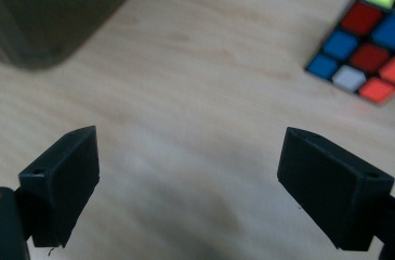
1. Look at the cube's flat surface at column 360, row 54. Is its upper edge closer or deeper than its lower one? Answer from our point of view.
closer
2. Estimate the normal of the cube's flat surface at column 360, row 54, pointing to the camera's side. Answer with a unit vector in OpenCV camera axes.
x=-0.52, y=0.67, z=-0.54
